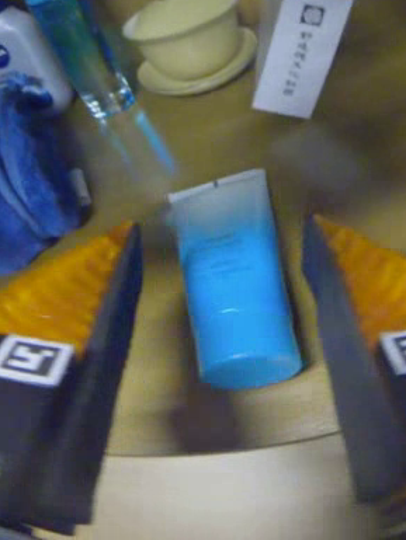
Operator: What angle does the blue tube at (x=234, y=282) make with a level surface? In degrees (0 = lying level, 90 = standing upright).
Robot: 6°
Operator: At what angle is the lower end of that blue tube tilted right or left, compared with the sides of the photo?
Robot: right by 6°
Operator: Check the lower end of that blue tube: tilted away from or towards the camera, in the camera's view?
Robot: towards
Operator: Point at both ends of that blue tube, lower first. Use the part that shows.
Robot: (x=246, y=388) and (x=224, y=172)
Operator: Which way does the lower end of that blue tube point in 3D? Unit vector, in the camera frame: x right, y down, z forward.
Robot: x=0.01, y=0.78, z=-0.62
